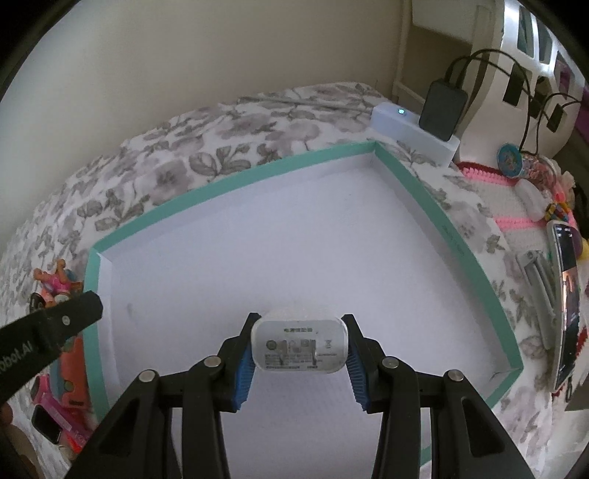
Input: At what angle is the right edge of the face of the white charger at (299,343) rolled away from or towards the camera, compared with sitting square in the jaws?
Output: 1° towards the camera
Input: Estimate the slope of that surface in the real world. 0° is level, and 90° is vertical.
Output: 15°
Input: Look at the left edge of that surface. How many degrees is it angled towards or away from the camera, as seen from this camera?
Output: 0°
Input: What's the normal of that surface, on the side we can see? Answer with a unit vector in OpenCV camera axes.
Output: (-0.03, -0.31, -0.95)
